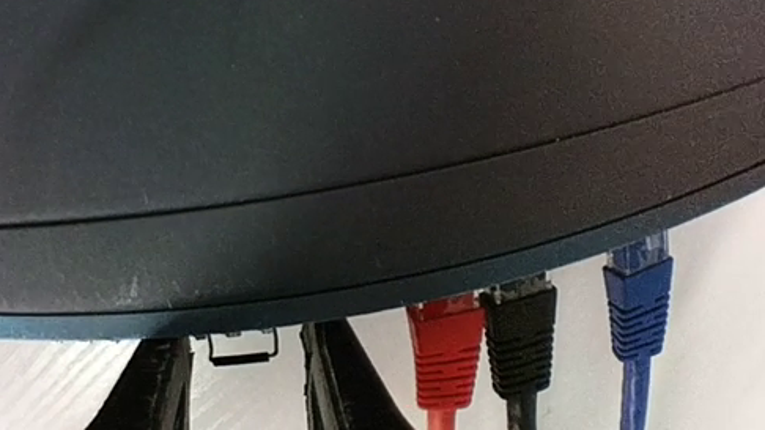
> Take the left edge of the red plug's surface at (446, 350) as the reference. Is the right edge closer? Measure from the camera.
no
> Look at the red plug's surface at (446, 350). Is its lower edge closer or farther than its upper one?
farther
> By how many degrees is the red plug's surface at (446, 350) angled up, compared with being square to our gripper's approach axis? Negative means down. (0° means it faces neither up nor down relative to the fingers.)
26
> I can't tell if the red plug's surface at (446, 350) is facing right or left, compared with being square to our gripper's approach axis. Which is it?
left
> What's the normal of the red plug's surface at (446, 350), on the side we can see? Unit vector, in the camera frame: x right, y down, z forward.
(0.11, 0.30, -0.95)
